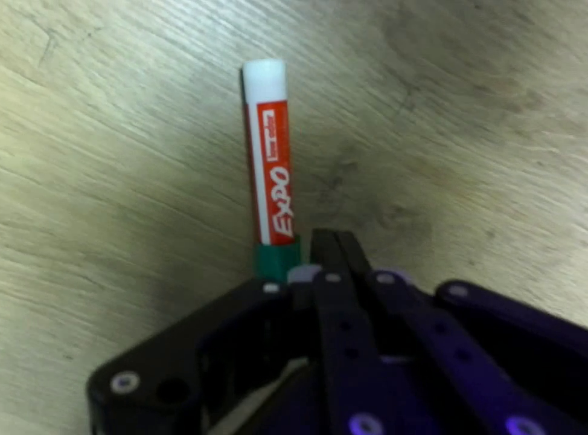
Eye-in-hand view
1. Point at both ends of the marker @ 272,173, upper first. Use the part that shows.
264,59 and 279,281
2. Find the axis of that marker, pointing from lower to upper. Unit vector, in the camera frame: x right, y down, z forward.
[-0.06, -0.98, -0.19]
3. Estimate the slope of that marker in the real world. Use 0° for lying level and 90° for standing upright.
5 deg
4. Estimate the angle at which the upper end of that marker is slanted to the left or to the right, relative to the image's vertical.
Left by 4 deg
